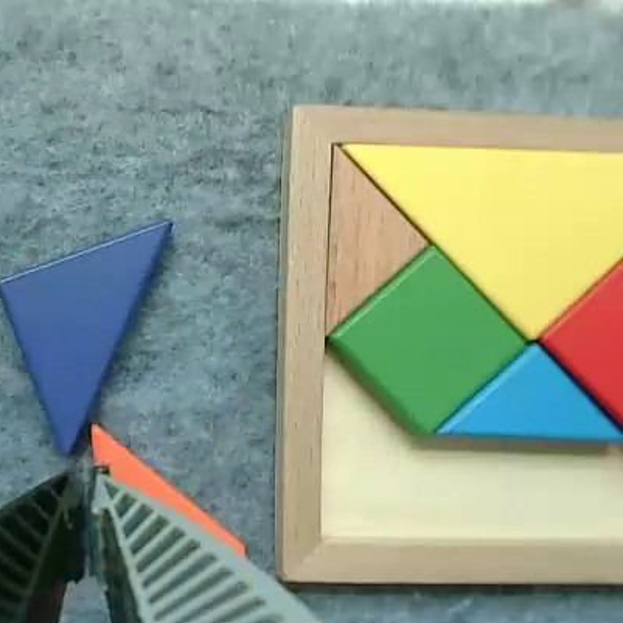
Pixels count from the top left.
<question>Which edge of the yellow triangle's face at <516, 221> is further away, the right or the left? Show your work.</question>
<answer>Normal (right, down, forward): x=0.25, y=-0.12, z=-0.96
Result: The right edge.</answer>
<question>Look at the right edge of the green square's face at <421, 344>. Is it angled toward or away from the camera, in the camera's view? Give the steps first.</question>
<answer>Normal (right, down, forward): x=0.24, y=-0.10, z=-0.97
Result: Away from the camera.</answer>
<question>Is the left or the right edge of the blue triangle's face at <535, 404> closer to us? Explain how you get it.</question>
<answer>Normal (right, down, forward): x=0.26, y=-0.07, z=-0.96
Result: The left edge.</answer>
